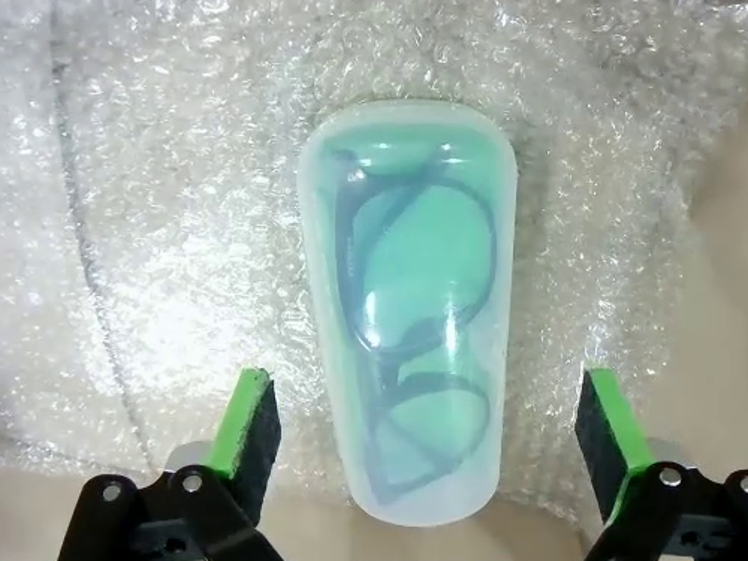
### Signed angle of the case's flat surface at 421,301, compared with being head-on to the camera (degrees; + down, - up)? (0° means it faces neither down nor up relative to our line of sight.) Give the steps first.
Normal (right, down, forward): (-0.04, 0.43, -0.90)
Result: 28

